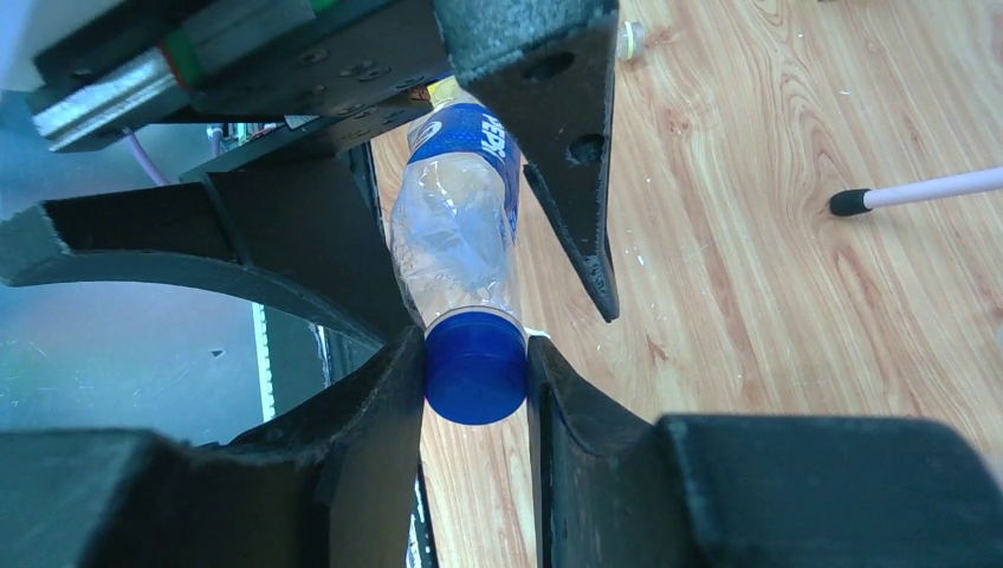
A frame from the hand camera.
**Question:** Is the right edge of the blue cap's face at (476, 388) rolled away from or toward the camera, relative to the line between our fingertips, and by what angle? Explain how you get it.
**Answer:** Normal (right, down, forward): [0.06, 0.46, -0.89]
Line between the fingertips: [1.00, -0.01, -0.01]
Result: Away by 4 degrees

